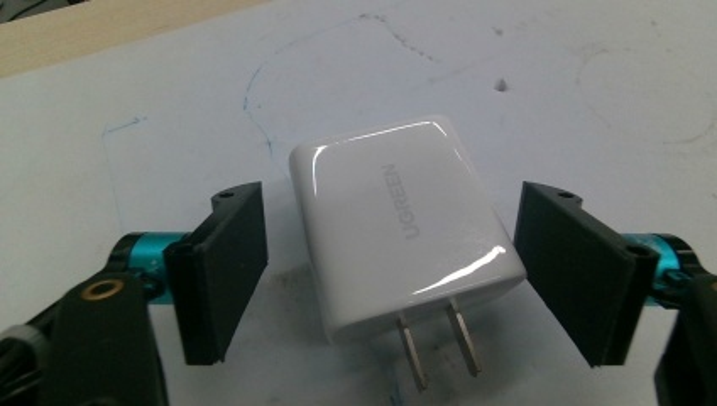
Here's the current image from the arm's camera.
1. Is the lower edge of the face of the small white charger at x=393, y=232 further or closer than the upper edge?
Closer
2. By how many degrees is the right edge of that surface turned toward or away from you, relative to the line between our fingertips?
0 deg
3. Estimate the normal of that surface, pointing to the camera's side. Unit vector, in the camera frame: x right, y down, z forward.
[-0.01, -0.48, -0.88]
